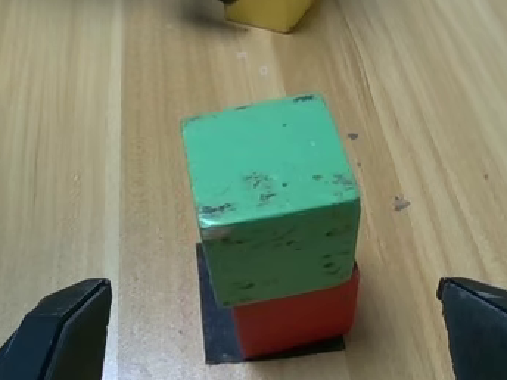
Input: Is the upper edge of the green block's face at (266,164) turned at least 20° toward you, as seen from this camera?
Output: No.
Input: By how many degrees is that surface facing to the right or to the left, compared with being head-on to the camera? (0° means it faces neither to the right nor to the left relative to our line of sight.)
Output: 4° to the left.
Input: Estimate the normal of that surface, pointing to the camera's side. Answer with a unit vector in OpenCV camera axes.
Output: x=-0.06, y=-0.64, z=-0.77
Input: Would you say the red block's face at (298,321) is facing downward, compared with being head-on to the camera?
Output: Yes.
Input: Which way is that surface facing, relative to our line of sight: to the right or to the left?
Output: To the right.
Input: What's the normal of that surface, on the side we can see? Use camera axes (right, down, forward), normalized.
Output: x=0.26, y=0.69, z=-0.67
